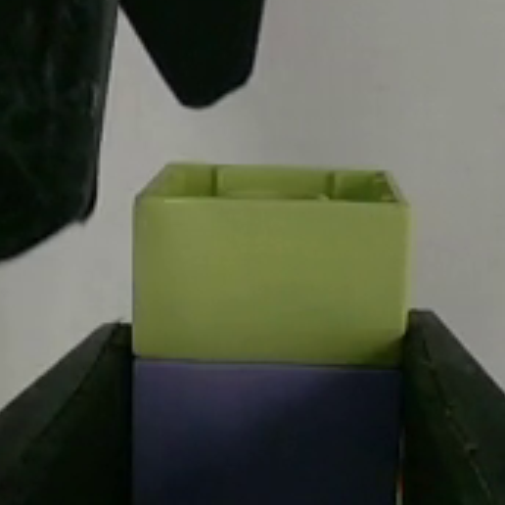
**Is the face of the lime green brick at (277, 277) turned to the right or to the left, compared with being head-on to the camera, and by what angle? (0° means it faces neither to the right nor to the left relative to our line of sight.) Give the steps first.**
Normal (right, down, forward): [-0.05, 0.20, -0.98]
Result: To the left by 2°.

